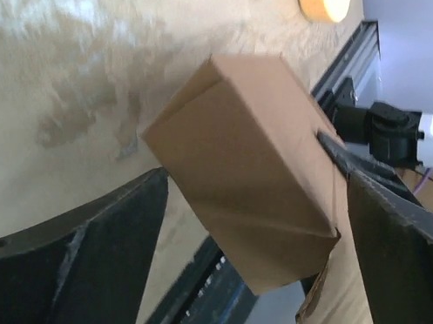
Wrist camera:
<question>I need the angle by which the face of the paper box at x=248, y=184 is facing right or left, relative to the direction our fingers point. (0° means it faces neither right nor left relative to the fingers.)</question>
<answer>17° left.</answer>
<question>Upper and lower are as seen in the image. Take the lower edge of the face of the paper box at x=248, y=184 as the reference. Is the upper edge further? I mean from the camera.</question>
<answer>No.</answer>
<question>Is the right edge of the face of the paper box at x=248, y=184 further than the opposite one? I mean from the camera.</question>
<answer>No.</answer>
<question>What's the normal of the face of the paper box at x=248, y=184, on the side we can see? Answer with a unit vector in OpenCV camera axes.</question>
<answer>[-0.38, 0.43, -0.82]</answer>
